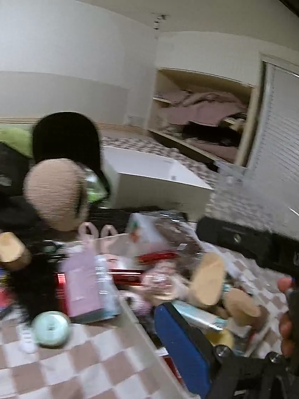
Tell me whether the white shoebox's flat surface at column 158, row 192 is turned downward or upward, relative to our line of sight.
downward

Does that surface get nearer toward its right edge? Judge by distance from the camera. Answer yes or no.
no

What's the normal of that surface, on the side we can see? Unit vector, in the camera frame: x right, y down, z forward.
[0.38, 0.46, -0.80]

